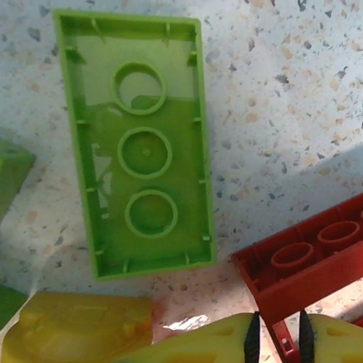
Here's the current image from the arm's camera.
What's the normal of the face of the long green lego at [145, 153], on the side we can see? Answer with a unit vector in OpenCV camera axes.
x=0.02, y=0.10, z=-1.00
